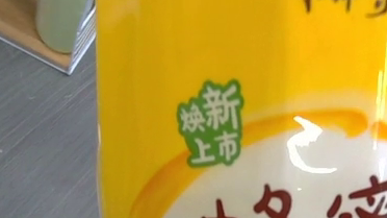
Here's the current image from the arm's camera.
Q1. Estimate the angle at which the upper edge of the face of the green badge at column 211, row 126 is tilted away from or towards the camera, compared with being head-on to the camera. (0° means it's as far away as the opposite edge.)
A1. 5 degrees towards

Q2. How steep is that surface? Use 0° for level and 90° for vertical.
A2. 64 degrees

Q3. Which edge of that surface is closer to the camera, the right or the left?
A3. Right

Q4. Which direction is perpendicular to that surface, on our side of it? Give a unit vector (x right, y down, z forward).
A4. (-0.34, 0.05, -0.94)

